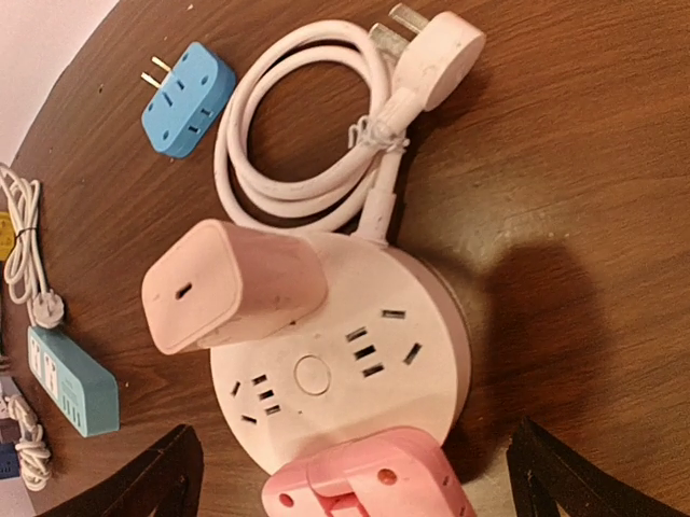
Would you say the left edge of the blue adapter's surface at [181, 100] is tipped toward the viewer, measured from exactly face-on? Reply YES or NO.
NO
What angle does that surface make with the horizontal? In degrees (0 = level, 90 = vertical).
0°.
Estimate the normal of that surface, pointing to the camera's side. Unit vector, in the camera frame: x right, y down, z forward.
x=-0.44, y=-0.05, z=-0.90
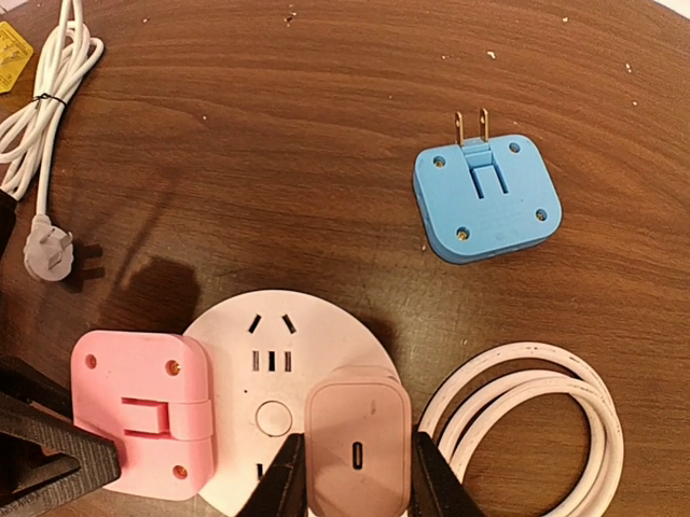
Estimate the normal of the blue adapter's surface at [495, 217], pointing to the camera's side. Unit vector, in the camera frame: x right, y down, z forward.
x=-0.10, y=-0.24, z=-0.97
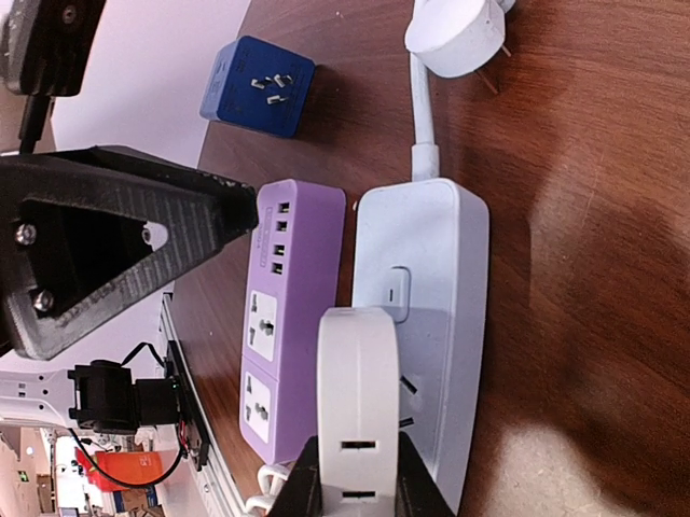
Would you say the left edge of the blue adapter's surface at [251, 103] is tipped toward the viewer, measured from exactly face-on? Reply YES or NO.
YES
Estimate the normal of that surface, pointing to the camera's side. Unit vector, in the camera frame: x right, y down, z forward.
x=0.53, y=0.35, z=-0.77
